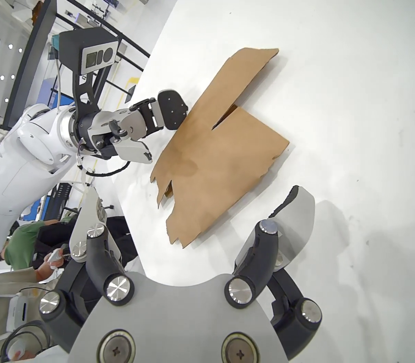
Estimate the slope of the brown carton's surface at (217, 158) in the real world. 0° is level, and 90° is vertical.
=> 2°
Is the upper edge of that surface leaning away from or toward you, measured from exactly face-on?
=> away
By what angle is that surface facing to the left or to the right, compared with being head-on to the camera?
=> 38° left
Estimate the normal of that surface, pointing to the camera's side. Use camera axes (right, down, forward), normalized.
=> [-0.62, -0.22, -0.75]
